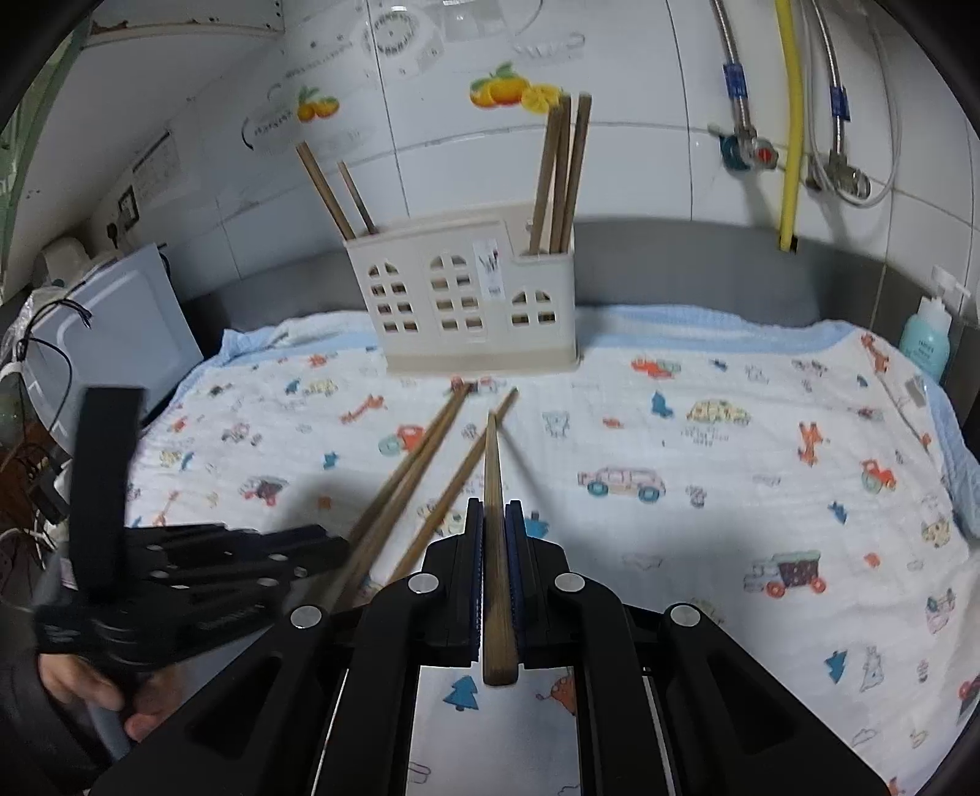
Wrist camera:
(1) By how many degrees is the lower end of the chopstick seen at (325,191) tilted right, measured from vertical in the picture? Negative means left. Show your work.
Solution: Ends: lower (351,240); upper (299,143)
Result: 28
